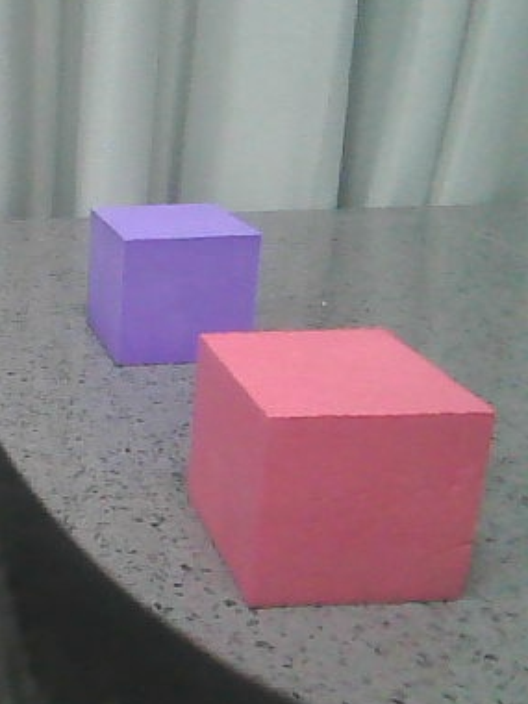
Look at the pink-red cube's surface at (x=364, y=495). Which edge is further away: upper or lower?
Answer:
Lower.
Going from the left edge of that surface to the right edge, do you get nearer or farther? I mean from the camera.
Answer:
Farther.
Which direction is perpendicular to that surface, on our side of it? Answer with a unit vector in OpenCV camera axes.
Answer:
x=0.31, y=0.38, z=-0.87
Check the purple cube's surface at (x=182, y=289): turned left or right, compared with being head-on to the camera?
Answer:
Right.
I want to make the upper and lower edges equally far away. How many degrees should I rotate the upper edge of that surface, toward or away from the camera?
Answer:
Turn it away from the camera by 21 deg.
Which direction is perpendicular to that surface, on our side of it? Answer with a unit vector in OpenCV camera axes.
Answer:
x=0.37, y=0.40, z=-0.84
